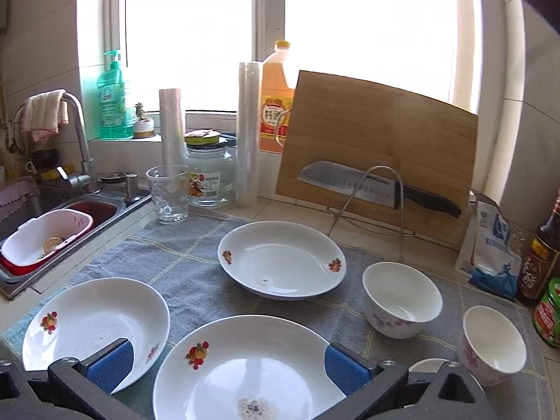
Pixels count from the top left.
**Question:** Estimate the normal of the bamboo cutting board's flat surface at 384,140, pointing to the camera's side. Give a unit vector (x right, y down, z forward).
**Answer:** [-0.25, -0.01, -0.97]

